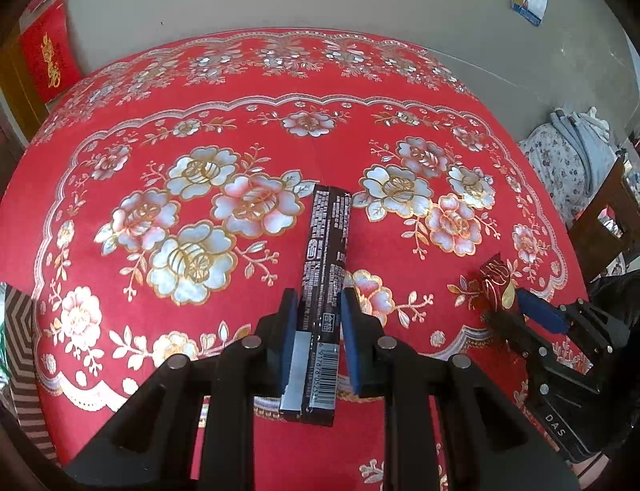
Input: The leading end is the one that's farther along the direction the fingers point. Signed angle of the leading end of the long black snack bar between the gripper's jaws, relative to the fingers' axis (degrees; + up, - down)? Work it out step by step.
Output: Ends: upper column 327, row 185; lower column 315, row 425
Axis, lower to upper (right, down, forward): x=0.05, y=-0.85, z=0.53
Fingers: x=-0.02, y=-0.31, z=0.95
Result: 40
